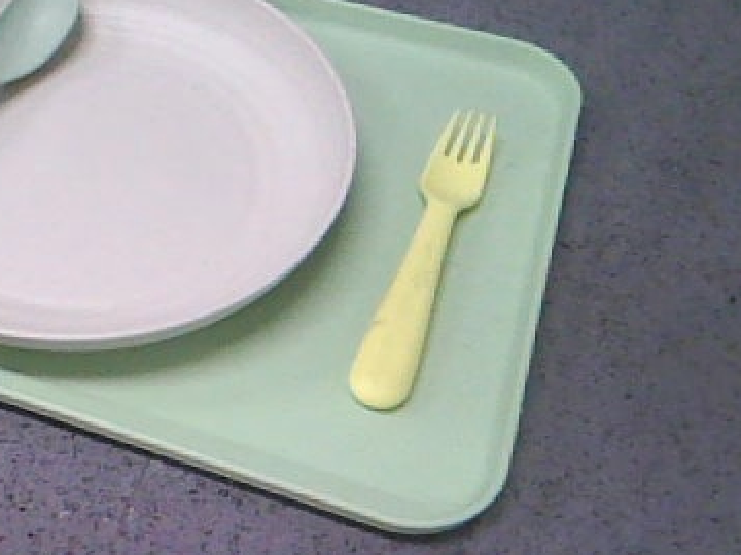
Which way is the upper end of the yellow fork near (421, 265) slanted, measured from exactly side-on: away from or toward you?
away from me
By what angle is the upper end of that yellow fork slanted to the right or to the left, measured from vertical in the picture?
21° to the right
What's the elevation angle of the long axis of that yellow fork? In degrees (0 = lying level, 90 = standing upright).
2°
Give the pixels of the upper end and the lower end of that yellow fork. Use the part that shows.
(479, 113) and (367, 406)
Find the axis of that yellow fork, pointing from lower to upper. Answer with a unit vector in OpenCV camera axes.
x=0.26, y=-0.68, z=0.69
